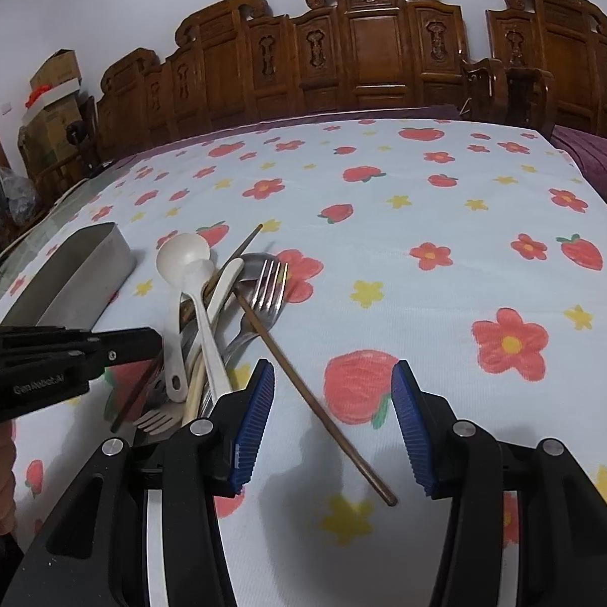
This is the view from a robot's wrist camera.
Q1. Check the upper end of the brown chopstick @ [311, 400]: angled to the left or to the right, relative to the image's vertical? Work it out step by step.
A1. Ends: upper [233, 288]; lower [396, 504]
Result: To the left

